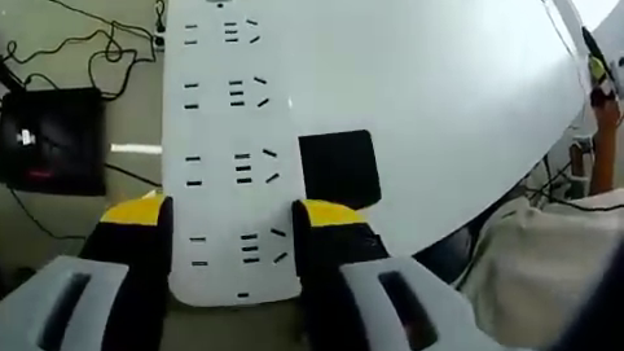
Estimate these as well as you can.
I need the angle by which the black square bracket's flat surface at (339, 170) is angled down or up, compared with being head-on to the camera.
Up by 10 degrees
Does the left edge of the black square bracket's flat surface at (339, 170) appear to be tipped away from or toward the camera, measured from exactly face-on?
Toward
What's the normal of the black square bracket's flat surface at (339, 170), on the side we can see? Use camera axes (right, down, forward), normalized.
[0.40, -0.13, -0.91]
